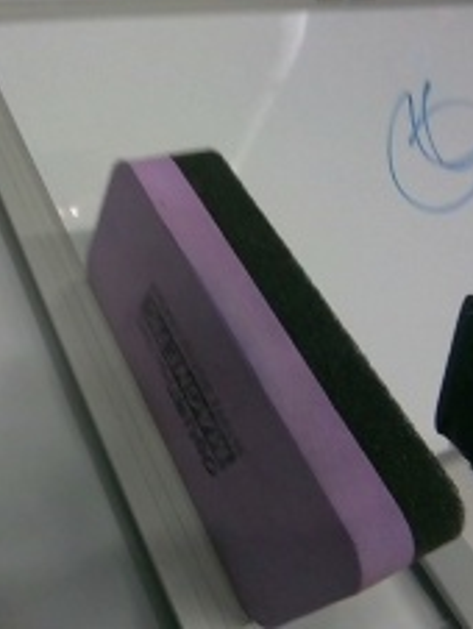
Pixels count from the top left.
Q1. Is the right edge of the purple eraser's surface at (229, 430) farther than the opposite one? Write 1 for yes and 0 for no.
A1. 0

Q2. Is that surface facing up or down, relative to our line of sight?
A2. Down

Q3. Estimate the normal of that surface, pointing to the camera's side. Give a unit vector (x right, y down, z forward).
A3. x=-0.78, y=0.17, z=-0.61

